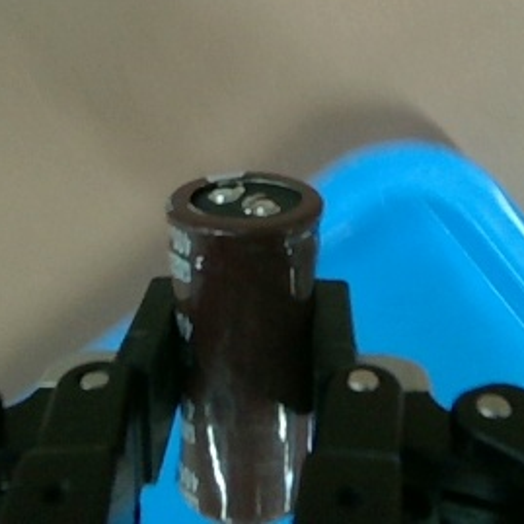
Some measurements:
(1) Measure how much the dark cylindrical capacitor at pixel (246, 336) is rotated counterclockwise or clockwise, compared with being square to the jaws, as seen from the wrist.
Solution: 2° CW.
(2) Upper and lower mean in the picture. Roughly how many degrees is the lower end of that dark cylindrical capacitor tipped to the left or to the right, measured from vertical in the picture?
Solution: 0°.
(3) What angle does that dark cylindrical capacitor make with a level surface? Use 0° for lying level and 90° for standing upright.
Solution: 3°.
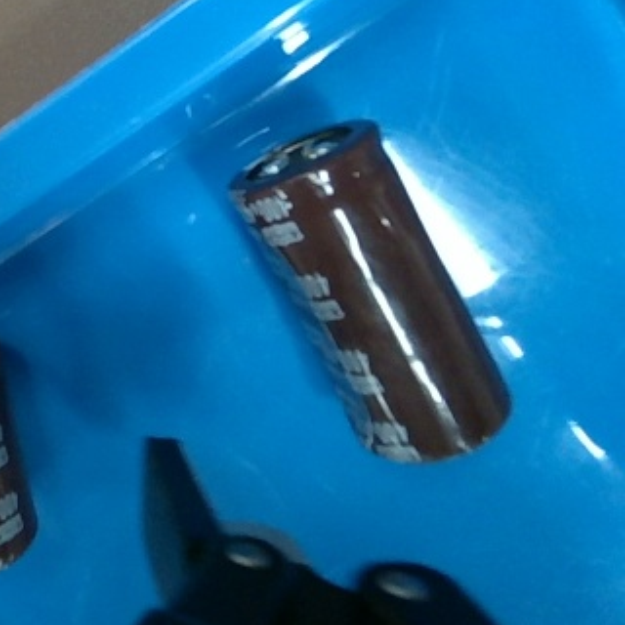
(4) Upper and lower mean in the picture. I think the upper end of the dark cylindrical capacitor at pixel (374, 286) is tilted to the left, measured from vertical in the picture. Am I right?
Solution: Yes.
